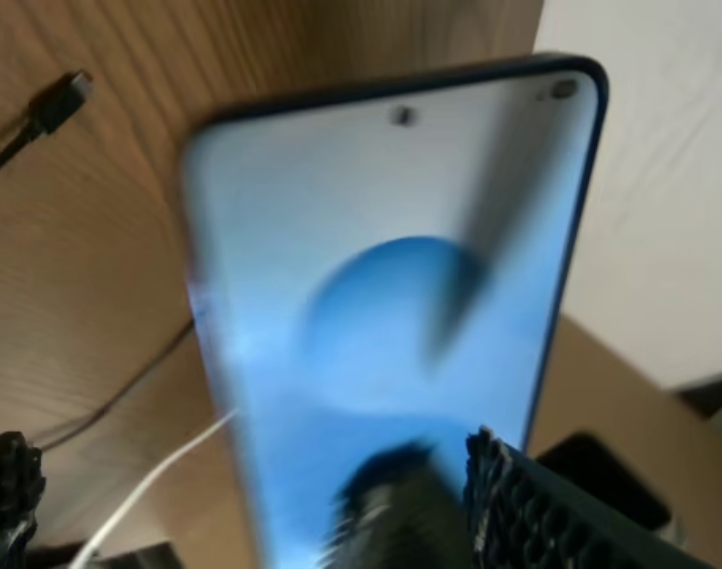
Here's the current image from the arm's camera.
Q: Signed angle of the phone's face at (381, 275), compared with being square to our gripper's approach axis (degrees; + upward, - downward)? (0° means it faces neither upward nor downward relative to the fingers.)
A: -4
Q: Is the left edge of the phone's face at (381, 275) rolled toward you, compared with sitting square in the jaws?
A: yes
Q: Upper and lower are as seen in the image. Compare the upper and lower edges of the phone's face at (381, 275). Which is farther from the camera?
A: the lower edge
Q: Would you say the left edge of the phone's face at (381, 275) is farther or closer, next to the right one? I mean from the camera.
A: closer
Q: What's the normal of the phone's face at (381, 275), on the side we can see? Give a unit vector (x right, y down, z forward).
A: (0.35, 0.49, -0.80)
